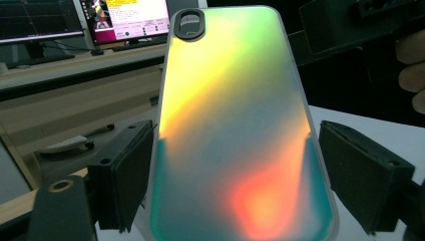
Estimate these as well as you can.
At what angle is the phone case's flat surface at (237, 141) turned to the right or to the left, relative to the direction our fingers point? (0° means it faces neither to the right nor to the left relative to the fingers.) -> 3 degrees to the left.
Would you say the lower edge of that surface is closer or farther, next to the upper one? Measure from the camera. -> Closer.
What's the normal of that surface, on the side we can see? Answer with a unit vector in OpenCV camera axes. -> (-0.03, -0.43, -0.90)
